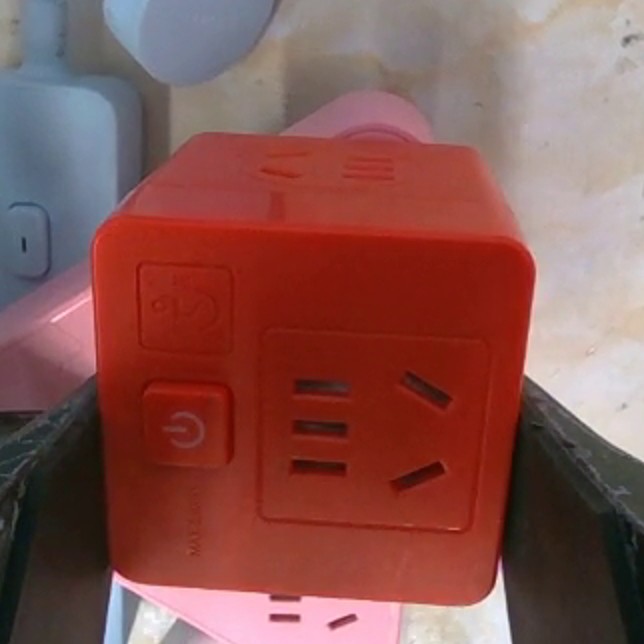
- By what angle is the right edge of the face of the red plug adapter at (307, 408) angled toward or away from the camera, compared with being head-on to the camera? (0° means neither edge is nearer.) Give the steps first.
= Normal (right, down, forward): [-0.05, 0.35, -0.94]
Result: 4° toward the camera
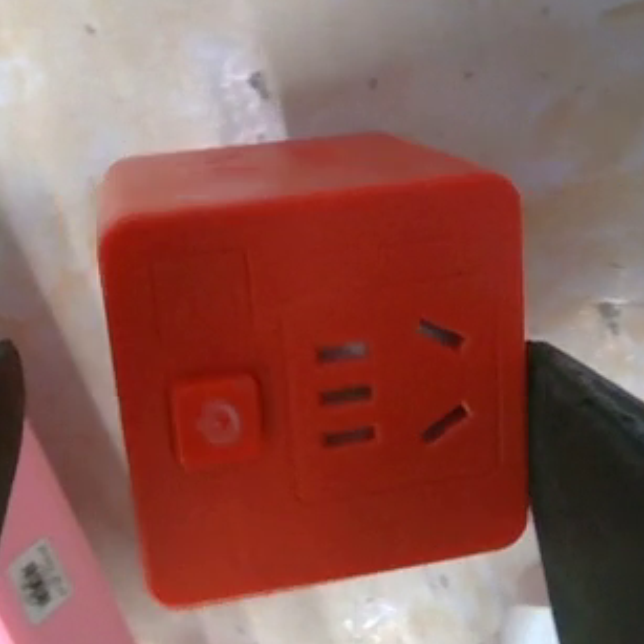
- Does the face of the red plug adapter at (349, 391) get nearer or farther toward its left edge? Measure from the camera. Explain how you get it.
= Normal (right, down, forward): [0.22, 0.29, -0.93]
Result: nearer
